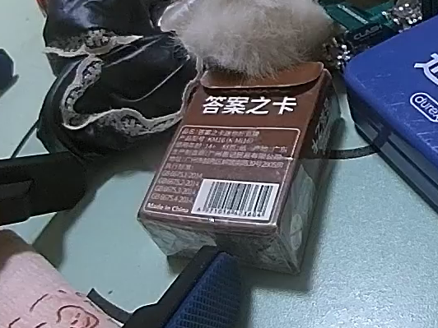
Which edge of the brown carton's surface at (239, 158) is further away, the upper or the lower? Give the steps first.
Normal (right, down, forward): [-0.35, -0.62, -0.70]
Result: Upper.
